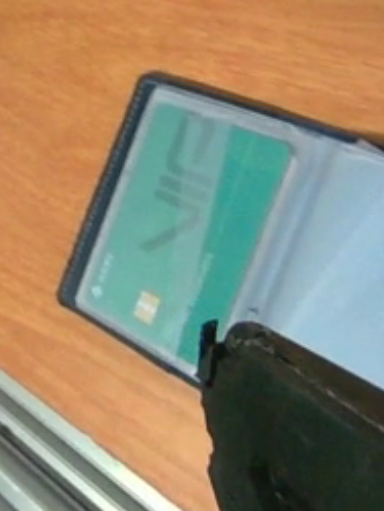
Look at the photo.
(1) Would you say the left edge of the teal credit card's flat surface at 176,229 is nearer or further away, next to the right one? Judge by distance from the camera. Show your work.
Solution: Normal (right, down, forward): [-0.48, -0.05, -0.87]
Result: Further away.
